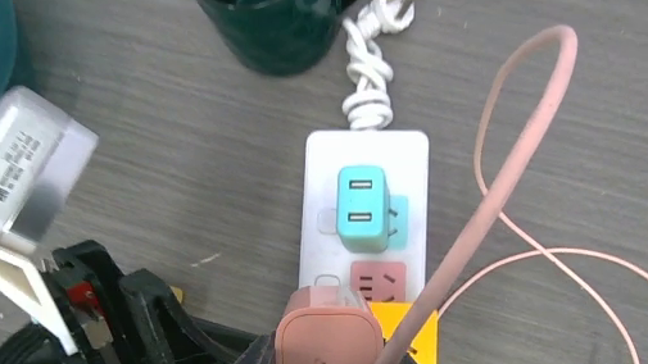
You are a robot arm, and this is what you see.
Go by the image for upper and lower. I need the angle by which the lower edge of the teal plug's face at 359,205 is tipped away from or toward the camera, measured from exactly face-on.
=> 16 degrees toward the camera
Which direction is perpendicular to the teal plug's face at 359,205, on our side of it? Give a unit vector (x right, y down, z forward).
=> (-0.13, -0.31, -0.94)
